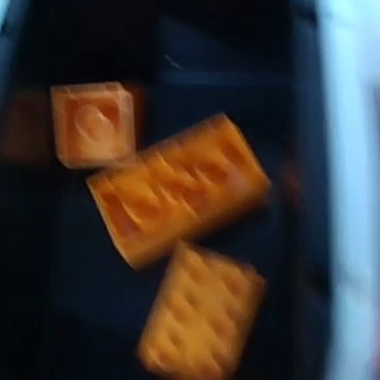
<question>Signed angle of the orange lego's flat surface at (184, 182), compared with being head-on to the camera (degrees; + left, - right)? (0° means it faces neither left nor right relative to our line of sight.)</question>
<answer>1</answer>
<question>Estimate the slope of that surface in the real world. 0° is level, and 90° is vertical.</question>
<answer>10°</answer>
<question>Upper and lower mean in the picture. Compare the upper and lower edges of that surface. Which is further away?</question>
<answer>upper</answer>
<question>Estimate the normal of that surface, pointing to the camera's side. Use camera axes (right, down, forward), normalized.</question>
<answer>x=0.00, y=-0.25, z=-0.97</answer>
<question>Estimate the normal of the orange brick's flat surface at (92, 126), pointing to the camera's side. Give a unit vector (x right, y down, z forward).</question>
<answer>x=0.01, y=0.25, z=-0.97</answer>
